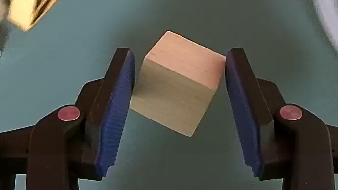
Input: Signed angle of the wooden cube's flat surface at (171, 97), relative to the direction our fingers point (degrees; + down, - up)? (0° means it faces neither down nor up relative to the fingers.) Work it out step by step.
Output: Normal (right, down, forward): (-0.37, 0.59, -0.71)
Fingers: (0.03, -0.61, 0.79)
Result: 2
